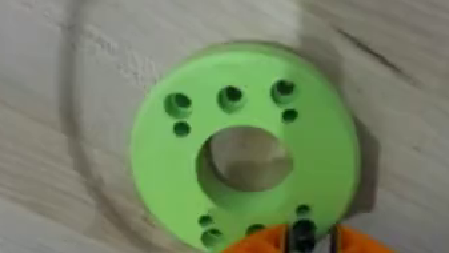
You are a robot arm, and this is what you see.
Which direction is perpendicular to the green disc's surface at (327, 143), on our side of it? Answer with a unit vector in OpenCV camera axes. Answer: (-0.16, 0.35, -0.92)
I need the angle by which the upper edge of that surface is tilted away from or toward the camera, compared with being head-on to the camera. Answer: toward the camera by 22°
